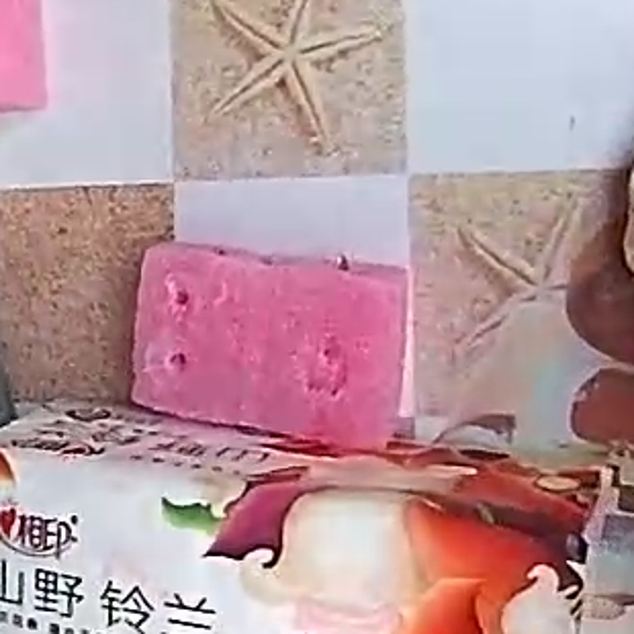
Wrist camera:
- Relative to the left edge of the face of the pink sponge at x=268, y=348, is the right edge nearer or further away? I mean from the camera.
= Nearer.
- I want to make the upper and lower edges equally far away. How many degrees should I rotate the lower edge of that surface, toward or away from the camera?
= Turn it 7 degrees toward the camera.
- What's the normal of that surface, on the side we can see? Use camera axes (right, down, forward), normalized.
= [-0.29, 0.09, -0.95]
